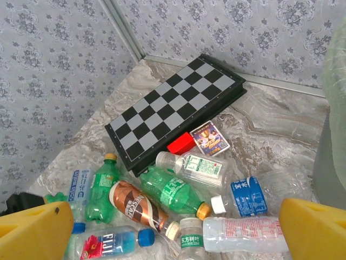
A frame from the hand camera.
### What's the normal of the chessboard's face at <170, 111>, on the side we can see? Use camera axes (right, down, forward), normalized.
x=-0.34, y=-0.53, z=-0.77

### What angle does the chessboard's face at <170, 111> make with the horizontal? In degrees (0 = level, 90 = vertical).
0°

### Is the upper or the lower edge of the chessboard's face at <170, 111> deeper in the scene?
the upper edge

